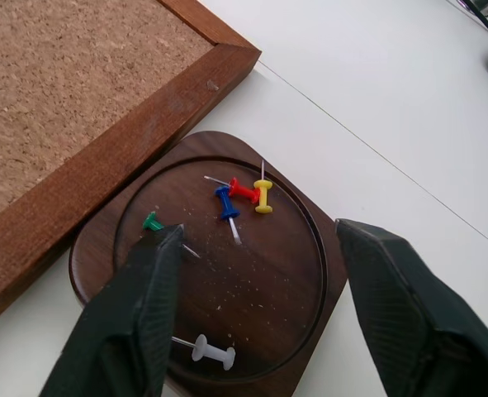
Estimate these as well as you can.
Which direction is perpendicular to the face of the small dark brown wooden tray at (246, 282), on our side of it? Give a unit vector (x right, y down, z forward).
[0.40, -0.38, -0.83]

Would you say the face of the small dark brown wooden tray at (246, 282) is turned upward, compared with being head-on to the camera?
yes

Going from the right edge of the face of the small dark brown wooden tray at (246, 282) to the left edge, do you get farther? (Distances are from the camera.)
no

